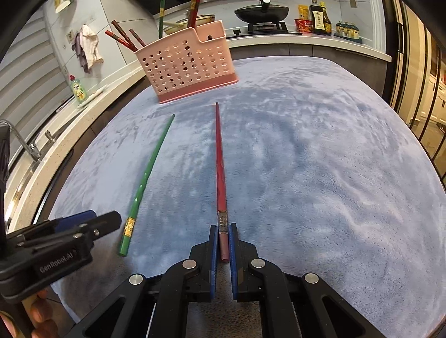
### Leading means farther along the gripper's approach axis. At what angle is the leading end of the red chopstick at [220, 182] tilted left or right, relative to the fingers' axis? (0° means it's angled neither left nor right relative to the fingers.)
left by 4 degrees

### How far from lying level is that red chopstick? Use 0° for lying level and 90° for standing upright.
2 degrees

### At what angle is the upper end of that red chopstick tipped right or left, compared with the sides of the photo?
left by 3 degrees

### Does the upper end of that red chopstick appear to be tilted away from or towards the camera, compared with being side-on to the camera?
away from the camera

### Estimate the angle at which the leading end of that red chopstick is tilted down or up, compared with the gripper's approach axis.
up by 36 degrees

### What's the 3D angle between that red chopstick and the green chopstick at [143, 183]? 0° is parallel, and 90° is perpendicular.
4 degrees

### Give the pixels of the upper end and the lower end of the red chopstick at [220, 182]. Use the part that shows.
[217, 102] and [225, 262]

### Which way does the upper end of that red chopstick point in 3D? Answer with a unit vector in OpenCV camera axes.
(-0.05, -0.70, 0.71)

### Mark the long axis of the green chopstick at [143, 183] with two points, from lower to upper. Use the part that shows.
[122, 256] and [174, 114]

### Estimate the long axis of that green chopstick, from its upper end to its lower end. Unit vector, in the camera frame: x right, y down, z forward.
(-0.03, 0.72, -0.69)

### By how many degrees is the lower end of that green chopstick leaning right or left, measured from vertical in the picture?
left by 20 degrees

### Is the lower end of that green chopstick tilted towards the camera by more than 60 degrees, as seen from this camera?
nope

